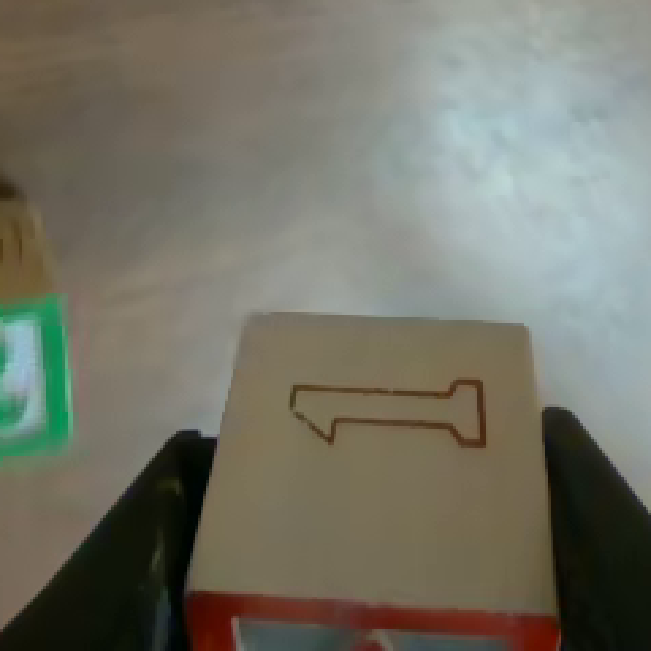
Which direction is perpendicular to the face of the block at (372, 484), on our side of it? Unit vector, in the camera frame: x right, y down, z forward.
(-0.04, -0.69, -0.72)
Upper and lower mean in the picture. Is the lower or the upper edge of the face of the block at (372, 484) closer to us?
the lower edge
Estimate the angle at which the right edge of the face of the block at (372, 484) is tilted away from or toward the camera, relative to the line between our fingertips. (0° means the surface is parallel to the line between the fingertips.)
toward the camera by 2 deg
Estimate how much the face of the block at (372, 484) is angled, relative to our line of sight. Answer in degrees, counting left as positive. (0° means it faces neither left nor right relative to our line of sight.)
0
